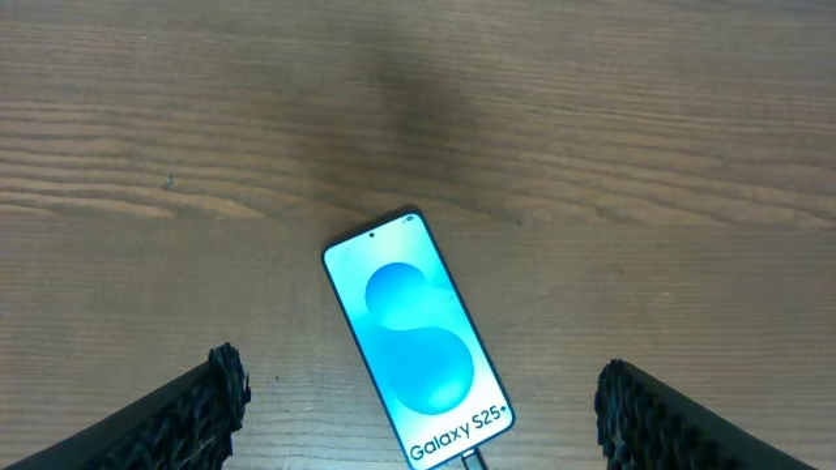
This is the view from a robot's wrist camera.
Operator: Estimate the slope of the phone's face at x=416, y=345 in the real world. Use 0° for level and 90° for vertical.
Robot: 2 degrees
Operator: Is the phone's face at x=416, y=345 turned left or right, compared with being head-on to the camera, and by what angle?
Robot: 4 degrees right
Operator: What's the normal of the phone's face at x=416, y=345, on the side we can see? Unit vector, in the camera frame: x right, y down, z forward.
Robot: x=0.07, y=-0.18, z=-0.98
